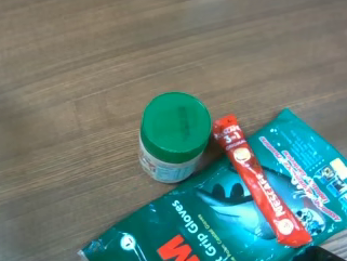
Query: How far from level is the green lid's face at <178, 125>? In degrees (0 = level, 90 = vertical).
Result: 2°
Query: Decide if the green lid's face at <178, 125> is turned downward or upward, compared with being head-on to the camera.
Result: upward
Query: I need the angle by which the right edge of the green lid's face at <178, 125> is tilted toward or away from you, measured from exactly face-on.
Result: 7° away from me
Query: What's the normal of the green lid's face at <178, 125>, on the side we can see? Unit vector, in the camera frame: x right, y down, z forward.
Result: (0.09, -0.45, -0.89)
